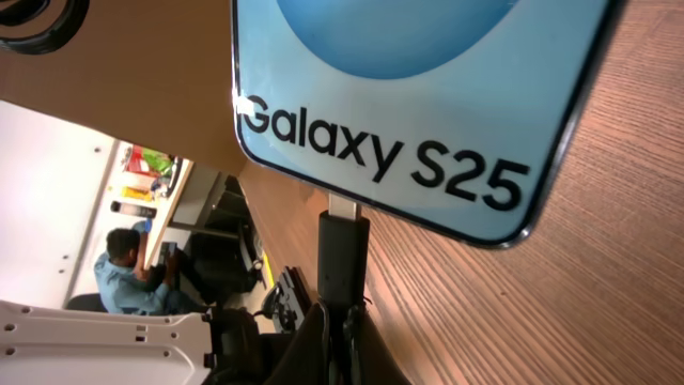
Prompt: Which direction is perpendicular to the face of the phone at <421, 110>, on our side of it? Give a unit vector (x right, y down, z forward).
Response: (-0.51, 0.31, -0.80)

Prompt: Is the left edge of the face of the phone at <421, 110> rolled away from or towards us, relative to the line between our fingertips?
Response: Away.

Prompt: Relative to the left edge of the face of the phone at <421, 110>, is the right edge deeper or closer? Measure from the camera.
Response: Closer.

